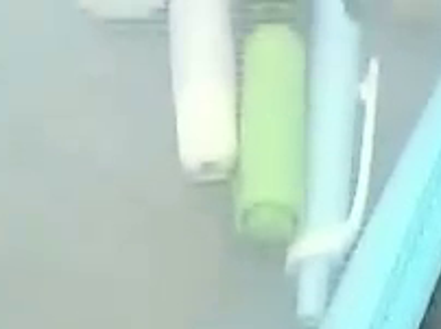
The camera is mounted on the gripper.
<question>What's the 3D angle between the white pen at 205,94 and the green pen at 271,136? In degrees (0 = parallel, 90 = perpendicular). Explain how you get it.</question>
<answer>Ends: upper 204,0; lower 206,182
Axis, lower to upper (right, down, forward): [0.00, -0.80, 0.60]
Other ends: upper 274,22; lower 269,242
Other axis, lower to upper: [0.05, -0.81, 0.59]
Result: 3 degrees.</answer>
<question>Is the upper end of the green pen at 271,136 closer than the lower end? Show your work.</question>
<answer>Ends: upper 274,22; lower 269,242
Axis, lower to upper (right, down, forward): [0.05, -0.81, 0.59]
Result: No.</answer>
